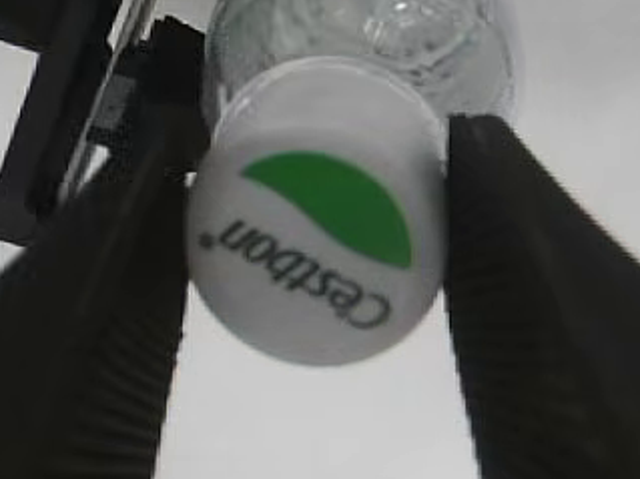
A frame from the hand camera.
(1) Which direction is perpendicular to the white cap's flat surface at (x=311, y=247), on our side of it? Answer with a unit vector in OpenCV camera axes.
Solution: (0.00, 0.41, -0.91)
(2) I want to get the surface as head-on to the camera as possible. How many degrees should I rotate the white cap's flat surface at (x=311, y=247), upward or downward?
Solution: turn it up by 25°
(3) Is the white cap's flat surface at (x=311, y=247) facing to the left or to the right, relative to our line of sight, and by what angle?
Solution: 0°
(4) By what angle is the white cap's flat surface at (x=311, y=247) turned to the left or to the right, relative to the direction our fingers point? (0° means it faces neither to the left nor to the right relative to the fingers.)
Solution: left by 1°
